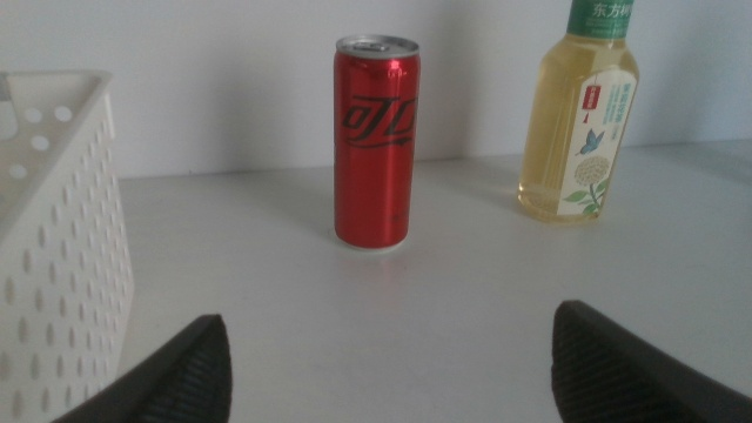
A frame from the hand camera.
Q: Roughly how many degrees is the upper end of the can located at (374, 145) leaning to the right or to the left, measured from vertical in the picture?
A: To the right by 1 degree
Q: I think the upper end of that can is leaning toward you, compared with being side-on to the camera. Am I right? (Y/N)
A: Y
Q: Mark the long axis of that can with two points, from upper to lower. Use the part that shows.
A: (376, 36) and (371, 248)
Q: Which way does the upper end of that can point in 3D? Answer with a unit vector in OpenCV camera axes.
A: x=0.02, y=-0.81, z=-0.58
